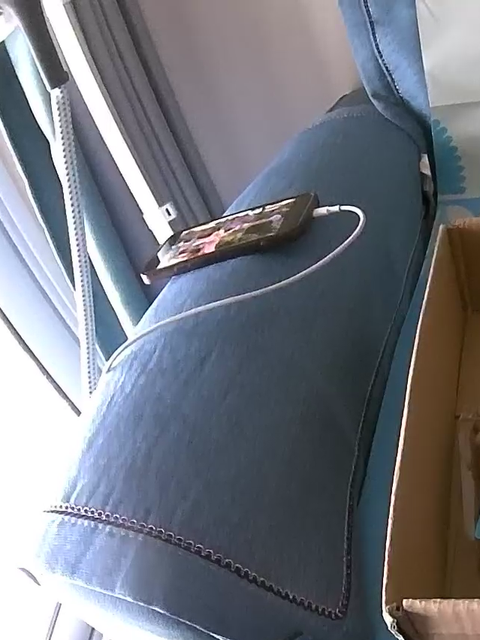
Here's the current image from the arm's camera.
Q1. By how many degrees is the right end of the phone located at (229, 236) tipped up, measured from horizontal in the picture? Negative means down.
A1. 19

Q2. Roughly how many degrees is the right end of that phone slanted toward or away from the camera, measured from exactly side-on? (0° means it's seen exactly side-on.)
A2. Toward the camera by 23 degrees.

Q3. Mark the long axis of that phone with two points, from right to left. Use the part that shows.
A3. (320, 210) and (141, 270)

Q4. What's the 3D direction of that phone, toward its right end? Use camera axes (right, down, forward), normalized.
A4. [0.89, -0.23, -0.40]

